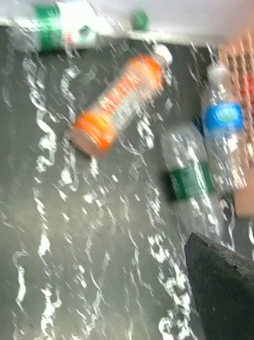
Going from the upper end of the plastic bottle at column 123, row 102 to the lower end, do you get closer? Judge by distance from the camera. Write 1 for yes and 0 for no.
1
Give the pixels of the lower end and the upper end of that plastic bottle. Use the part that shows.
column 80, row 149 and column 169, row 50
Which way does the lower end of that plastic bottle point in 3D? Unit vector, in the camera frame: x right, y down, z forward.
(-0.58, 0.71, -0.40)
